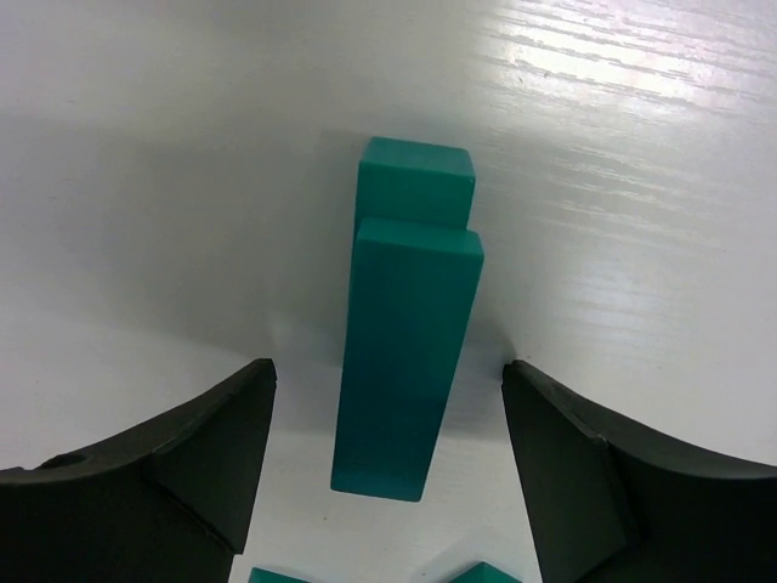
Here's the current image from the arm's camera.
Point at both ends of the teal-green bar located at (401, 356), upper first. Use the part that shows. (425, 224) and (375, 497)
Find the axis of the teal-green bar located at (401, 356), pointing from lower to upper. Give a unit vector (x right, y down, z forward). [0.13, -0.85, -0.51]
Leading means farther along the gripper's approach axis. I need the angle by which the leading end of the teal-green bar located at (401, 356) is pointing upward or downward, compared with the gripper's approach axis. 73° up
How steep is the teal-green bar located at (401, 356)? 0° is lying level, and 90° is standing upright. 2°
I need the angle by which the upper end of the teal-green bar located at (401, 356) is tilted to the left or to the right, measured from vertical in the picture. 10° right
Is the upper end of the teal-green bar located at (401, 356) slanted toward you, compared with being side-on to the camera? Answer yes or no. yes
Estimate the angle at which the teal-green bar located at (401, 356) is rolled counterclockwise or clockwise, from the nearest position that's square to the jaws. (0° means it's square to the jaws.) 8° CW
